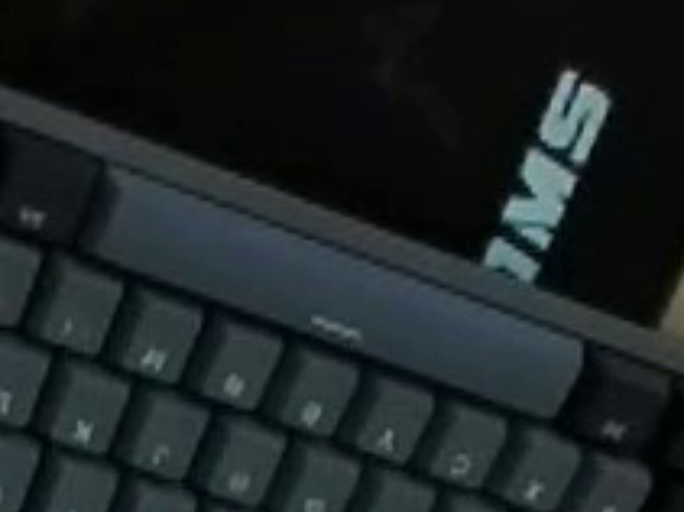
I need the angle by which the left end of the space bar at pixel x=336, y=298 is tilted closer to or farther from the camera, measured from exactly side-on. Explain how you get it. Ends: left x=100, y=208; right x=572, y=387
Axis, right to left (right, down, forward): (-0.89, -0.35, -0.29)
Result: 17 deg closer to the camera.
